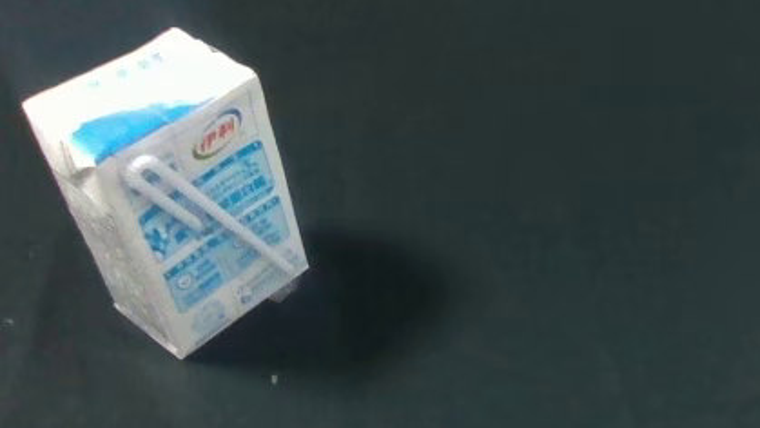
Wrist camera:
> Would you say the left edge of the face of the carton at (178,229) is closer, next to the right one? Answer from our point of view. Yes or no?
yes
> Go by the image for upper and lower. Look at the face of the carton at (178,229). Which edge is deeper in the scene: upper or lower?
the lower edge
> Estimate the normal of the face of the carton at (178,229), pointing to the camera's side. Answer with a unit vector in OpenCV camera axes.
(0.68, 0.50, -0.54)
